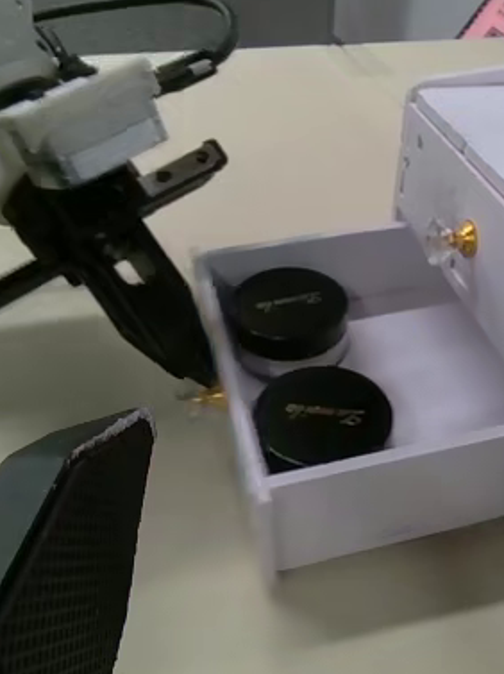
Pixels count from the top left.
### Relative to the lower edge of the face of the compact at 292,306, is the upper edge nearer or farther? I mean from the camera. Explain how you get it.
Normal (right, down, forward): (-0.02, -0.68, -0.73)
Result: farther

